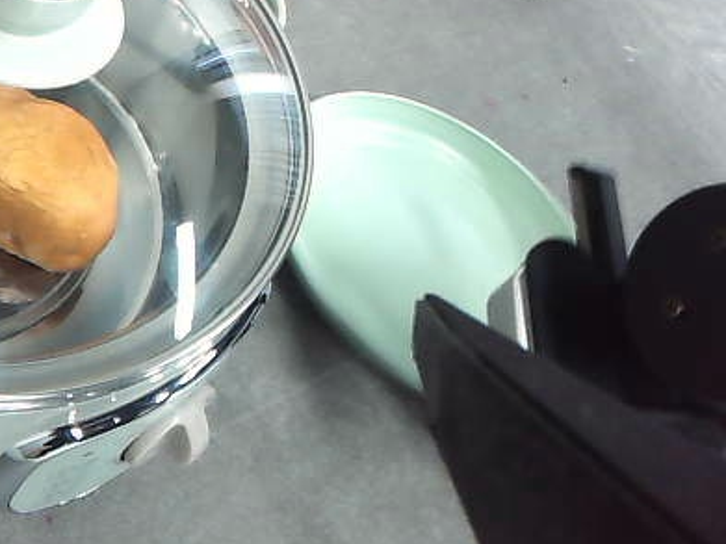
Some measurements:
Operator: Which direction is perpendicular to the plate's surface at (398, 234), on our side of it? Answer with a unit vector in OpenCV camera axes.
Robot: [0.51, -0.45, -0.73]
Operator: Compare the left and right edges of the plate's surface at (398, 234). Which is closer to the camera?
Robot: the left edge
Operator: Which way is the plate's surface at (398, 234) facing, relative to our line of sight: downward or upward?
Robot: upward
